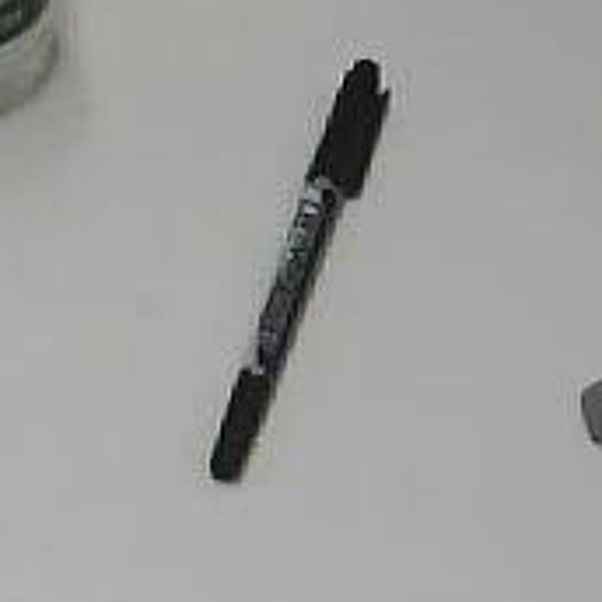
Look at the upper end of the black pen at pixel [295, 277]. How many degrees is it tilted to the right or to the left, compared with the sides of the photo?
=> 21° right.
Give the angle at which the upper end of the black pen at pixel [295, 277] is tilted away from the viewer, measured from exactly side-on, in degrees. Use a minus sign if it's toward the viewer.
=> 40
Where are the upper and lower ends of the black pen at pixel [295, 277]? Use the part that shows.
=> [376, 64] and [217, 480]
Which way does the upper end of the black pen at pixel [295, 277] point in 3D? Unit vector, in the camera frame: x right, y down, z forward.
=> (0.27, -0.73, 0.62)
